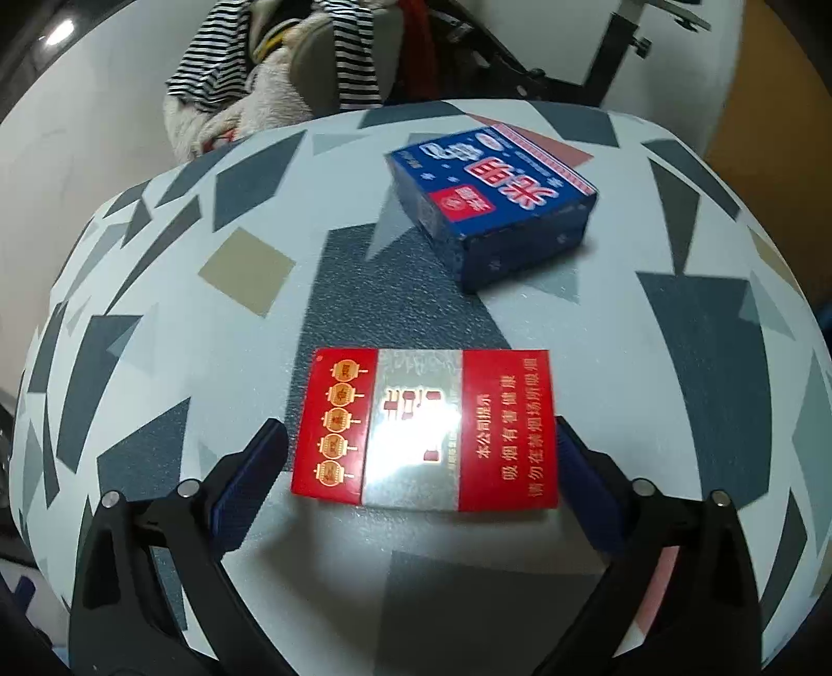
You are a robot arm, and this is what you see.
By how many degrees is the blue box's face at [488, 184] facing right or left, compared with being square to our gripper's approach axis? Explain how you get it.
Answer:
Normal (right, down, forward): [-0.11, -0.45, -0.89]
Fingers: [0.00, -0.27, 0.96]
Result: 8 degrees left.
